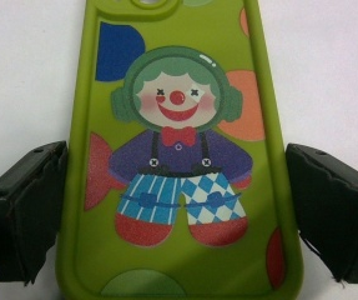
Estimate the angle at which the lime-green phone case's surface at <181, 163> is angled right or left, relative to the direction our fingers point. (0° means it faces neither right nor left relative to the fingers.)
1 deg right.

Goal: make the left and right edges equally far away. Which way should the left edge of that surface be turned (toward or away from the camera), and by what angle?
Turn it 7 deg away from the camera.

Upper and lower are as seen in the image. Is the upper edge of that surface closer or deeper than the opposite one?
Deeper.

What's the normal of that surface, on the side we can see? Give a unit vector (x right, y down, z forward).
(0.11, -0.33, -0.94)

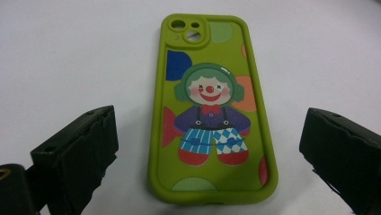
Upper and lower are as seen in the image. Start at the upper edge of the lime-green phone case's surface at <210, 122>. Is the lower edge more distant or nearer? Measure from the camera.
Nearer.

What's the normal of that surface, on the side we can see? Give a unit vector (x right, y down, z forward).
(0.05, -0.45, -0.89)

